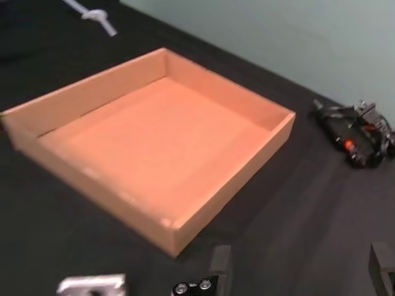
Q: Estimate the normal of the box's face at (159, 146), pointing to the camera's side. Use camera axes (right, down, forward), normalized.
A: [0.06, -0.73, -0.68]
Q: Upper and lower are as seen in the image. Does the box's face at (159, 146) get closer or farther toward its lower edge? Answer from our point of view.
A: Closer
